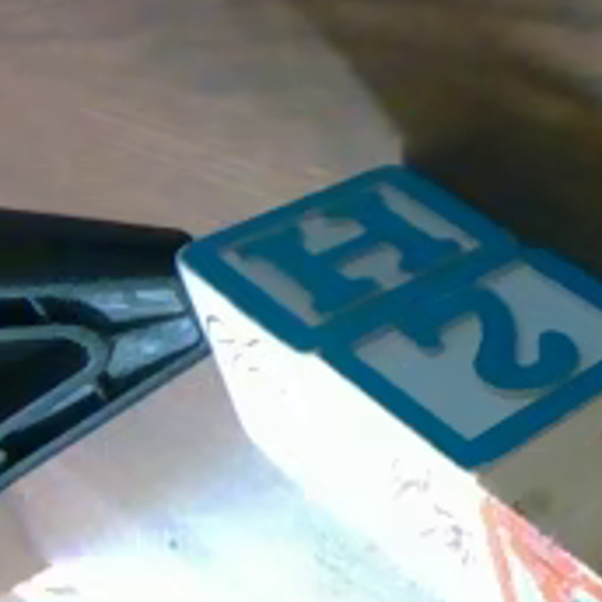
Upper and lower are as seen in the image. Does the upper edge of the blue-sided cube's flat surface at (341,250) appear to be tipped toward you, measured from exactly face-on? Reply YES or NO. NO
